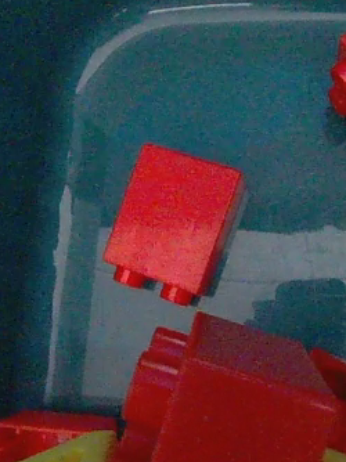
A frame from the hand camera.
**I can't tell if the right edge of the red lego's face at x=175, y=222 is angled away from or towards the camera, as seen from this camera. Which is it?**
towards

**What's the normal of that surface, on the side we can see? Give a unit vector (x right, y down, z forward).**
(-0.21, -0.13, -0.97)

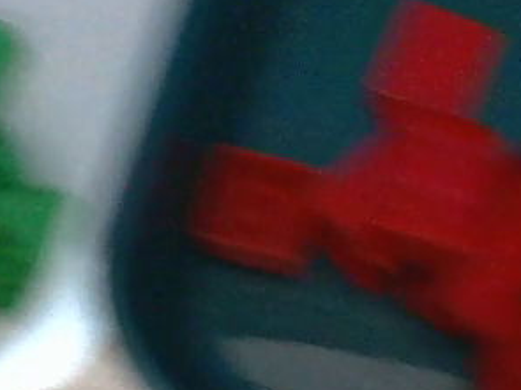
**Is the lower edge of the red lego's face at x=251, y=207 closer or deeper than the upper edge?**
closer

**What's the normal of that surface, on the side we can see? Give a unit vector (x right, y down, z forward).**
(-0.06, -0.37, -0.93)

